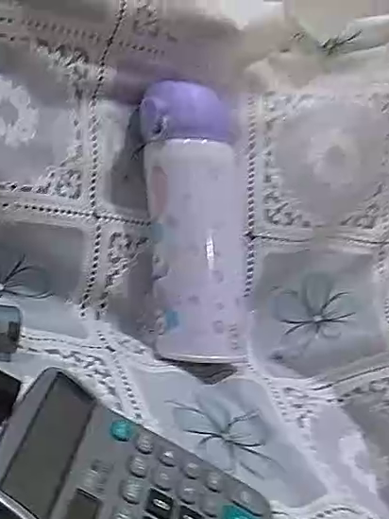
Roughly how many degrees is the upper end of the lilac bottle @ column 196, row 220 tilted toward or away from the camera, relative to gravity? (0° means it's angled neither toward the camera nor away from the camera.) Away from the camera by 23 deg.
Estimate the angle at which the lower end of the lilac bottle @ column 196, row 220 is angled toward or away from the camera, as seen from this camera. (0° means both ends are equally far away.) Toward the camera by 5 deg.
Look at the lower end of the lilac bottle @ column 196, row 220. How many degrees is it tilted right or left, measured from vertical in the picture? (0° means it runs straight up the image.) Right by 3 deg.
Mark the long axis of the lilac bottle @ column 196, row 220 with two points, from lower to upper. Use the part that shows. column 199, row 362 and column 184, row 80
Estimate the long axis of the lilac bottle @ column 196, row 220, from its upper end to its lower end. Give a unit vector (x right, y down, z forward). (-0.02, 1.00, -0.03)
